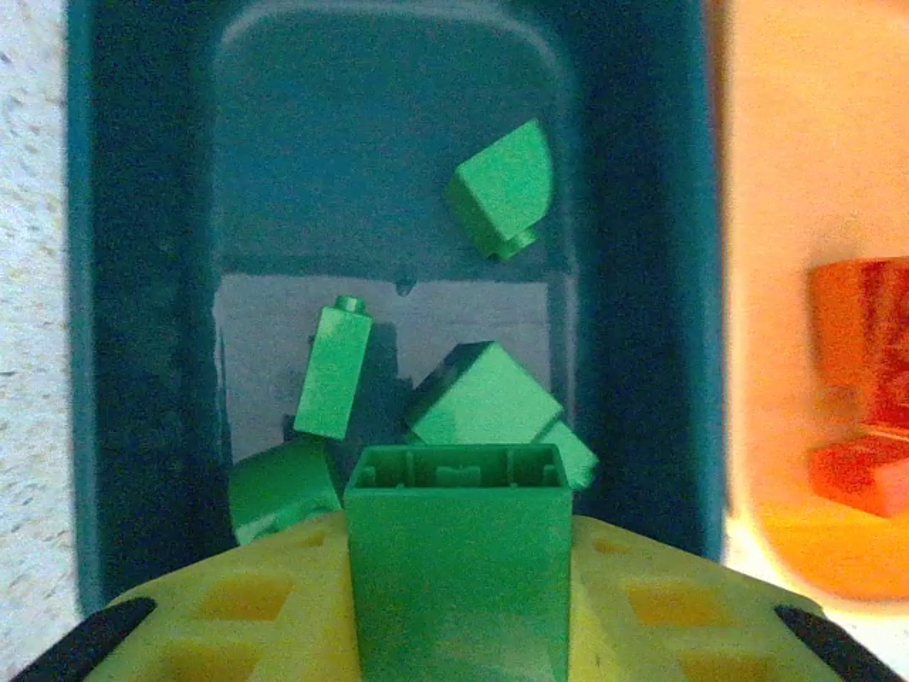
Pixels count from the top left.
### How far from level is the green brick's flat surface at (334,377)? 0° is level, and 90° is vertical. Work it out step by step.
Normal (right, down, forward): [0.16, -0.08, -0.98]
Up: [0.17, 0.00, -0.99]
Result: 4 degrees

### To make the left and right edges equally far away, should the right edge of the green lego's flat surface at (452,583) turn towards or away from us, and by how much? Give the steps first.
Normal (right, down, forward): [-0.09, 0.18, -0.98]
Result: turn it away from us by 6 degrees

